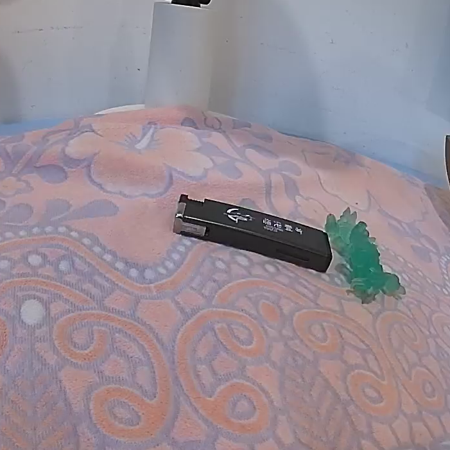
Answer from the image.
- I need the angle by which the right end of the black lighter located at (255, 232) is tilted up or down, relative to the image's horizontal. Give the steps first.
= Ends: right (332, 257); left (176, 213)
Result: down by 16 deg
